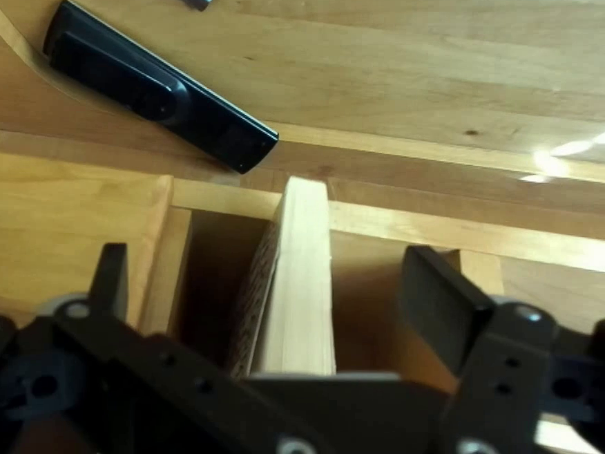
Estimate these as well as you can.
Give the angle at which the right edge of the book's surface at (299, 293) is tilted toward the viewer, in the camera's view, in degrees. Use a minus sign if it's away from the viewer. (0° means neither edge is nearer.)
-14
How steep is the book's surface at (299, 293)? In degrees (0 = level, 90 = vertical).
88°
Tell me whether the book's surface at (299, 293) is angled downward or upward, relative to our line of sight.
up
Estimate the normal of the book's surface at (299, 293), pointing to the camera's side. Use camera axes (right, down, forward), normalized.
(0.22, -0.52, -0.82)
